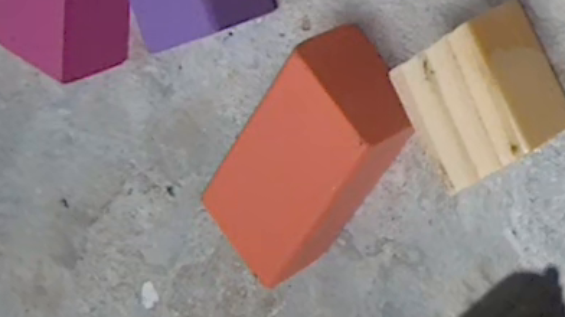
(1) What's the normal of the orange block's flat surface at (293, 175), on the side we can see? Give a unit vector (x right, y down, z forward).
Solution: [-0.78, 0.40, -0.48]
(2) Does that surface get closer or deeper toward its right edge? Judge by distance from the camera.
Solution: closer
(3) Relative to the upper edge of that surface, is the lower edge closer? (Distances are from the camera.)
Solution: no
